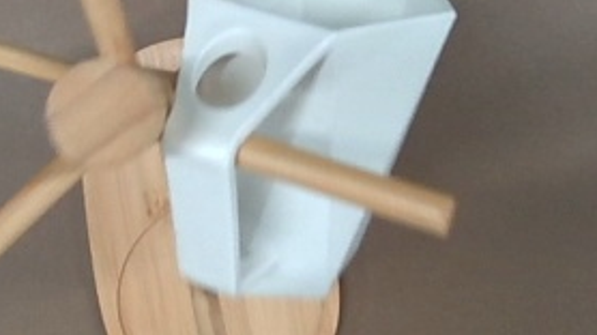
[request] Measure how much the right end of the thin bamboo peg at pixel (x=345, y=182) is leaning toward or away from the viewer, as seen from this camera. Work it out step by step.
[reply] Ends: right (x=452, y=219); left (x=240, y=146)
Axis, left to right (right, down, forward): (0.90, 0.31, -0.29)
Result: toward by 14°
